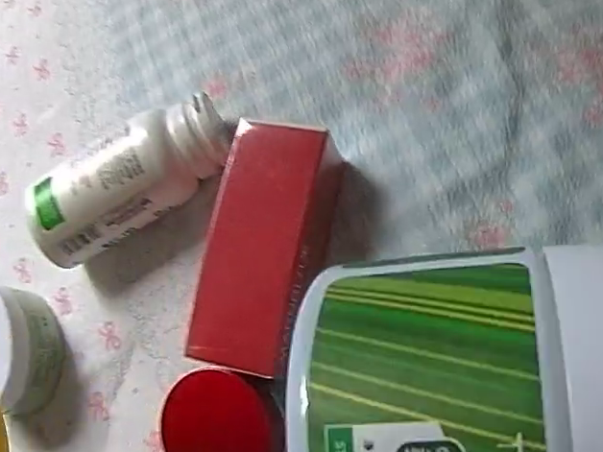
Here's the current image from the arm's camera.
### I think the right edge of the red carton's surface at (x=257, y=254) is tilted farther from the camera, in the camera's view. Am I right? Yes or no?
no

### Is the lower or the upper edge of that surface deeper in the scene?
upper

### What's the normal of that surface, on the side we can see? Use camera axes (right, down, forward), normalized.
x=-0.25, y=-0.23, z=-0.94

